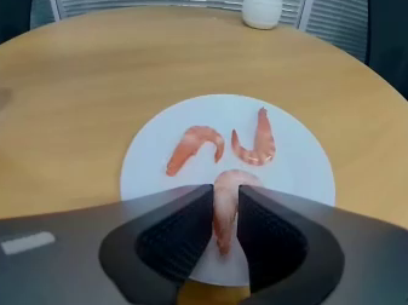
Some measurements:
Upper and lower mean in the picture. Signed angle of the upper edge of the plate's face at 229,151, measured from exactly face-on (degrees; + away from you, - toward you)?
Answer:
34
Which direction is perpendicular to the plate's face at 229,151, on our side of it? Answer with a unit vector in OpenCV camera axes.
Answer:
x=-0.03, y=-0.55, z=-0.83
